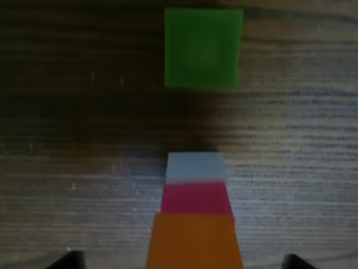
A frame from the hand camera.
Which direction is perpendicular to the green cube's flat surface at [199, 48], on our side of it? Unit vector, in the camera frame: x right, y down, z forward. [0.01, 0.30, -0.95]
